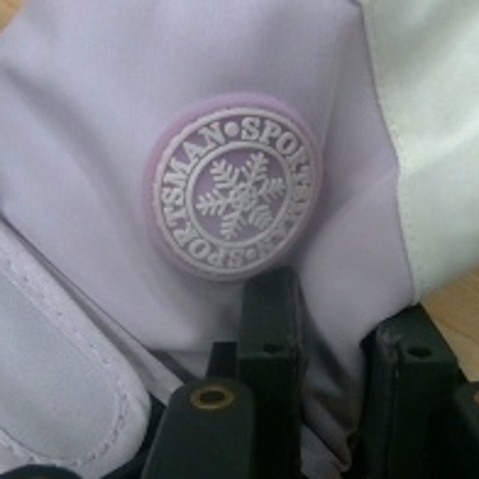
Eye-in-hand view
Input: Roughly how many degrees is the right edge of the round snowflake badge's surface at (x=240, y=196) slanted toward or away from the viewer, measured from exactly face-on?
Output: 7° away
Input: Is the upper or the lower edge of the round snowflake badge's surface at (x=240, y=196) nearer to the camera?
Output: upper
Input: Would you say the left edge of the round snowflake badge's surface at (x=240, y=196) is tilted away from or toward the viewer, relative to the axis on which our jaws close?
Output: toward
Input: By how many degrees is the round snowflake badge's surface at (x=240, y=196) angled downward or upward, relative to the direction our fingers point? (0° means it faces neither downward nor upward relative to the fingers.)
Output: 9° down
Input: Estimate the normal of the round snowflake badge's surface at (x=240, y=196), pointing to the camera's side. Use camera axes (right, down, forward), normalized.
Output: x=0.12, y=0.36, z=-0.92
